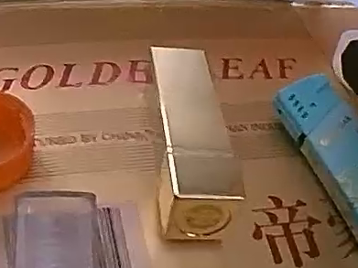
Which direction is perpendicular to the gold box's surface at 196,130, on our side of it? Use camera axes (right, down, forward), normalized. x=0.18, y=-0.70, z=-0.69
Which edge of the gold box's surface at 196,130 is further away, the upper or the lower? upper
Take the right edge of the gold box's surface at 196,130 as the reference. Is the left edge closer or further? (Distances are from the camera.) closer
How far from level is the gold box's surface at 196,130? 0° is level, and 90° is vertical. 3°
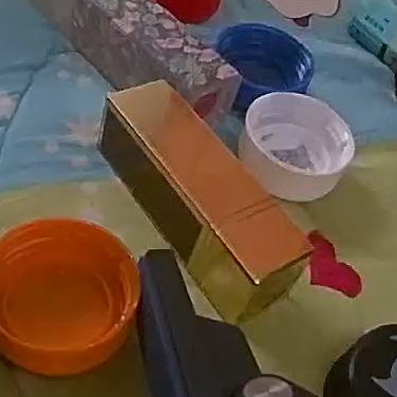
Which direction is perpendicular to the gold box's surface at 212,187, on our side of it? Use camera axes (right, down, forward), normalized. x=0.22, y=-0.62, z=-0.76
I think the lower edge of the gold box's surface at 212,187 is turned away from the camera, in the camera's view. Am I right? no
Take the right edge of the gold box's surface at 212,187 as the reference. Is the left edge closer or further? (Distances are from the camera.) closer
